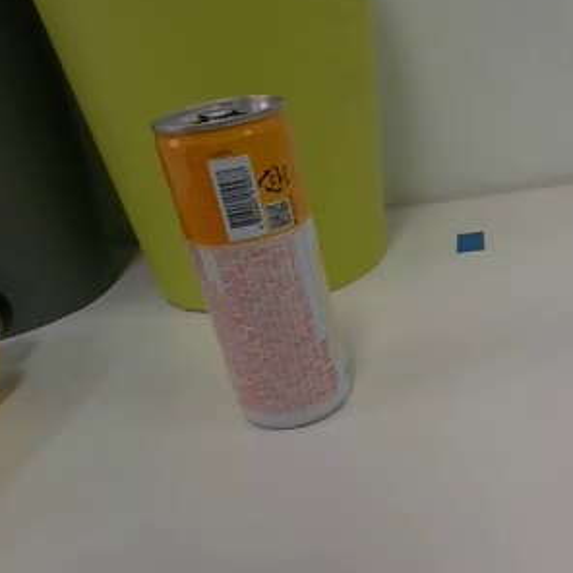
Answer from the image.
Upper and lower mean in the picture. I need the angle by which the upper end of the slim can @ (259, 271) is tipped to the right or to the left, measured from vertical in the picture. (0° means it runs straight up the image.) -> Left by 18 degrees
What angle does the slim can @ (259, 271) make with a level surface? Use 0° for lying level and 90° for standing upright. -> 88 degrees
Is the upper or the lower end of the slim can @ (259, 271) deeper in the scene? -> Lower
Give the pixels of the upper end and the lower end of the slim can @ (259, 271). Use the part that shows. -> (207, 103) and (308, 423)
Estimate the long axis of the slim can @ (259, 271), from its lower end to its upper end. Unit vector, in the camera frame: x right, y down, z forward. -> (-0.26, -0.90, -0.35)
